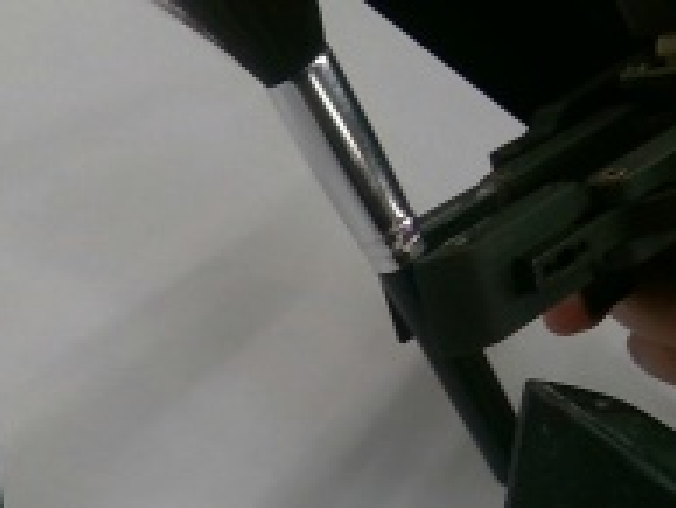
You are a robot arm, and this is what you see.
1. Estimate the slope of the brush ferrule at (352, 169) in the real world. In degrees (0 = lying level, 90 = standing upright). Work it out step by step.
Ends: upper (294, 71); lower (408, 263)
Axis, lower to upper (right, down, forward): x=-0.50, y=-0.76, z=-0.42
Up: x=0.52, y=-0.67, z=-0.52
Result: 28 degrees.
